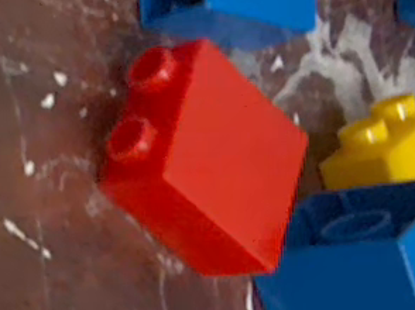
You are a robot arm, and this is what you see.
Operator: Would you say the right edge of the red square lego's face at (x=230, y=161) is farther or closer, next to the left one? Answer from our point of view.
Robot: farther
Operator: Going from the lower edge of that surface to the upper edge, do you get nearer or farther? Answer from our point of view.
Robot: farther
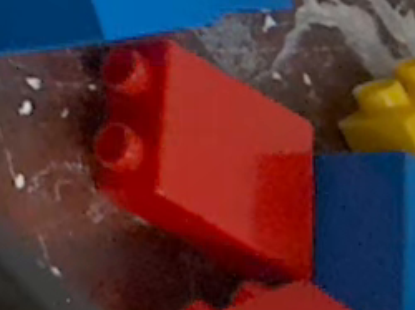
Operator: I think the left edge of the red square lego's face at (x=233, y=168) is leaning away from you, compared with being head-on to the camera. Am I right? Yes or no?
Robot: no
